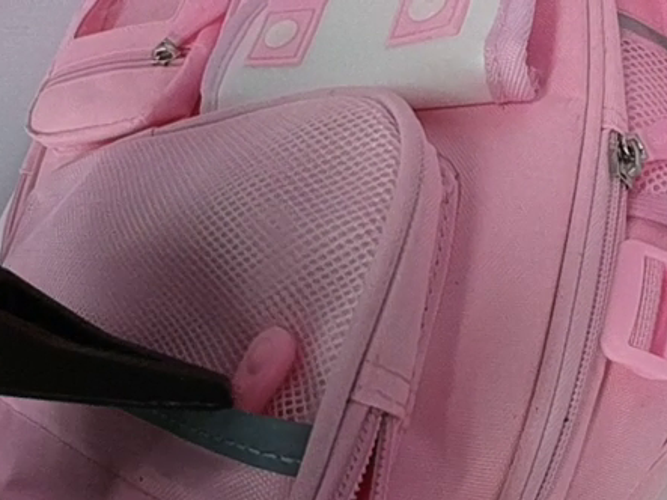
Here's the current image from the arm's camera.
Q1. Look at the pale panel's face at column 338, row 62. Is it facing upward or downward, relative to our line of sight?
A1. Upward

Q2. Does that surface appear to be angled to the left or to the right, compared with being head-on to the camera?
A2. To the left

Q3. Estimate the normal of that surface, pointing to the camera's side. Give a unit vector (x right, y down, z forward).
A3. x=-0.53, y=-0.27, z=-0.80

